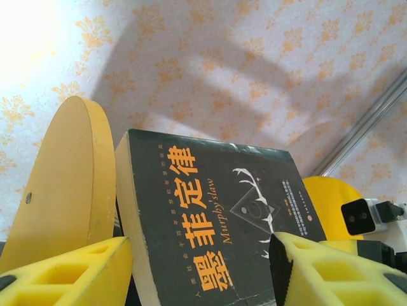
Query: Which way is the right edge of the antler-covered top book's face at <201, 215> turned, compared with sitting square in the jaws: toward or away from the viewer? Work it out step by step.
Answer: Normal (right, down, forward): x=0.53, y=-0.52, z=-0.67
Line between the fingertips: x=1.00, y=-0.02, z=-0.01
Result: away from the viewer
